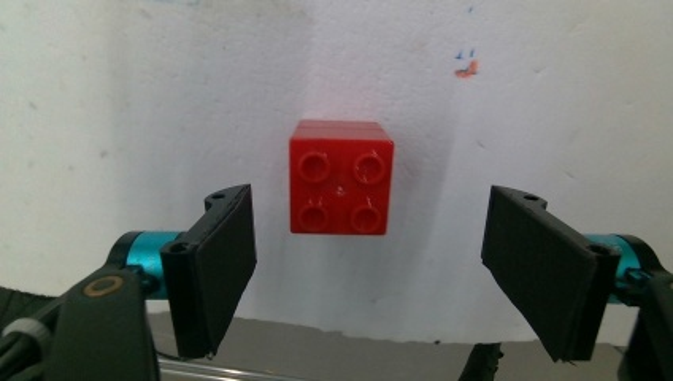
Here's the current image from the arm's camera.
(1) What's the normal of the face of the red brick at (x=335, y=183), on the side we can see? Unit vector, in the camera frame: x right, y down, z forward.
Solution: x=0.05, y=0.26, z=-0.96
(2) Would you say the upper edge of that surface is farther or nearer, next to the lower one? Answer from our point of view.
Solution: Nearer
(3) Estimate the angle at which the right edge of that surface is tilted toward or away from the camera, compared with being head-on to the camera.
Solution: 3 deg away
